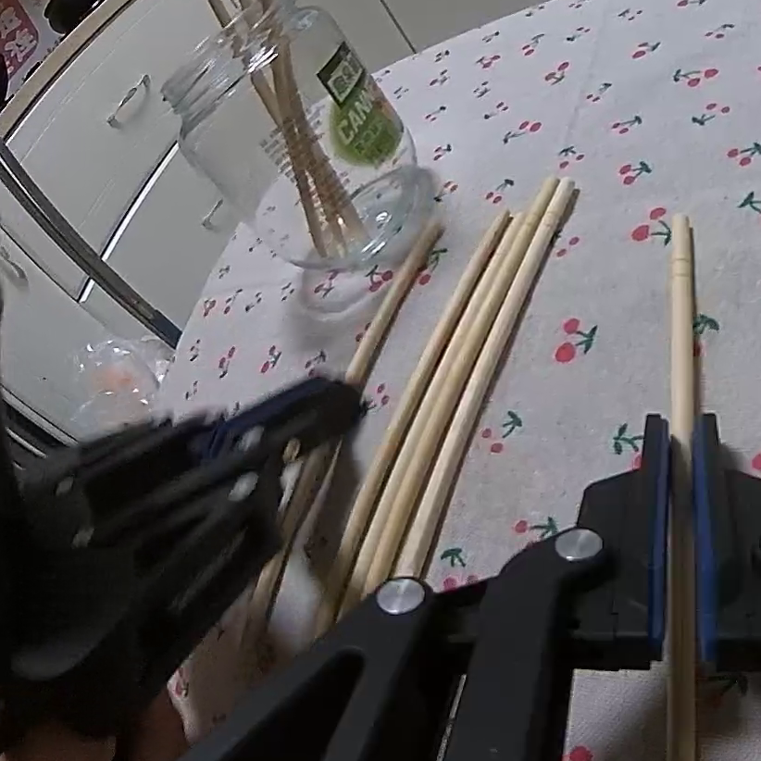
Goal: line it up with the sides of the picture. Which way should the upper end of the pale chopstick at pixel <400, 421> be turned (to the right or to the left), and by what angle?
turn it 24° left

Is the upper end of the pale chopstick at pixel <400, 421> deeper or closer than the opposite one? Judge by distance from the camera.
deeper

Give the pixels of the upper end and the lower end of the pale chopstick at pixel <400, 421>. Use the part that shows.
<506, 212> and <318, 636>

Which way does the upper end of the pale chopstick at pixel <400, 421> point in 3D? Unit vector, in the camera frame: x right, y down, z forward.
[0.46, -0.87, 0.18]

